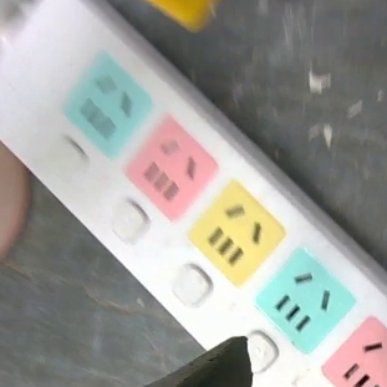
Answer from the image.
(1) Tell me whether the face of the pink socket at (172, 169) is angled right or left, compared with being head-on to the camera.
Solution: Left
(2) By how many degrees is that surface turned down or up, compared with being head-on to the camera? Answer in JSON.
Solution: {"direction": "up", "degrees": 8}
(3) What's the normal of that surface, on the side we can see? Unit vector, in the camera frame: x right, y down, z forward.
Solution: [-0.50, -0.09, -0.86]
